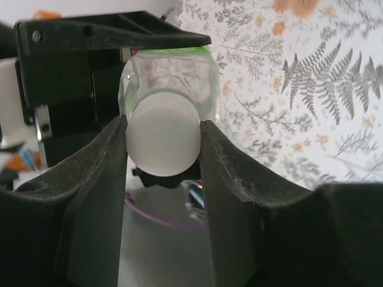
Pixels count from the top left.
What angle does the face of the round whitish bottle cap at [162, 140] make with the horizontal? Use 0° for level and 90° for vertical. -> 63°
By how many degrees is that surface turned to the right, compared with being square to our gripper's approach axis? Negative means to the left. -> 1
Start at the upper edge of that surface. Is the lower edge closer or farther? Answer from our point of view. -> farther
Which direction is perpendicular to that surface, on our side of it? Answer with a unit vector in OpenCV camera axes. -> (0.08, 0.35, -0.93)
